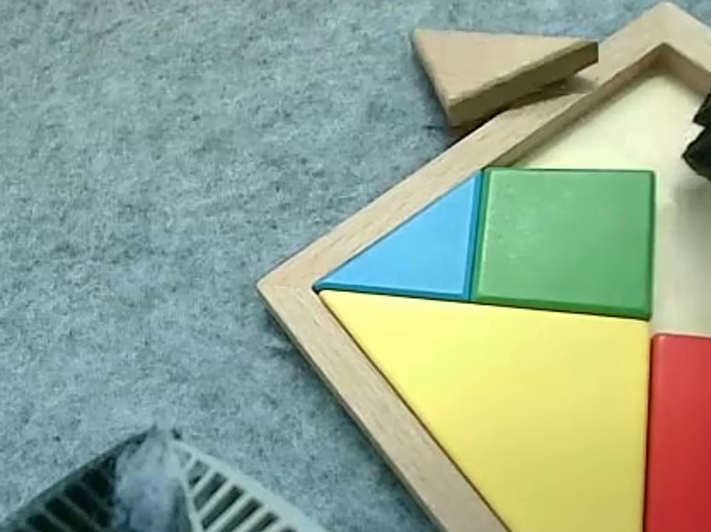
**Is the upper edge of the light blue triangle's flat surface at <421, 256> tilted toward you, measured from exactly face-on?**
no

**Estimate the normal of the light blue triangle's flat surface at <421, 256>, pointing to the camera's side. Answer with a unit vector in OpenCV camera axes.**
[-0.08, -0.47, -0.88]

